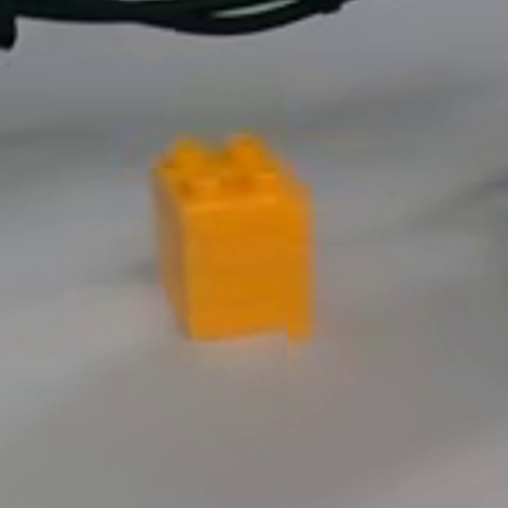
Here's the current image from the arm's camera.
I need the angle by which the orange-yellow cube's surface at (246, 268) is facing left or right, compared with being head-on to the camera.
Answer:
Right by 14°
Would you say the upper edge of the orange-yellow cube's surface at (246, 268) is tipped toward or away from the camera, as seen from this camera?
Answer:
Toward
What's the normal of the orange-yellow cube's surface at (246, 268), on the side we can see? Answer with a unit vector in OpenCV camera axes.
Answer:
[0.23, 0.40, -0.89]
